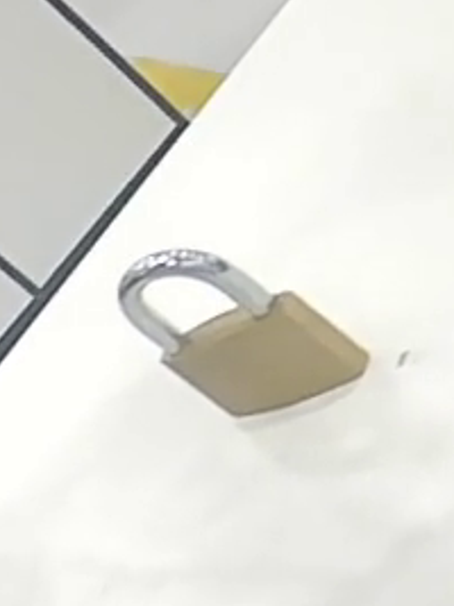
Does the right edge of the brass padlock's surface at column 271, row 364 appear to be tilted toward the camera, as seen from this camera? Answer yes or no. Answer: yes
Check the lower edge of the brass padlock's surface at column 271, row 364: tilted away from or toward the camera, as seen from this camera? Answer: away from the camera
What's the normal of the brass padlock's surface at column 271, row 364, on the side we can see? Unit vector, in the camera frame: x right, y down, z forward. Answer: (-0.37, 0.58, -0.72)
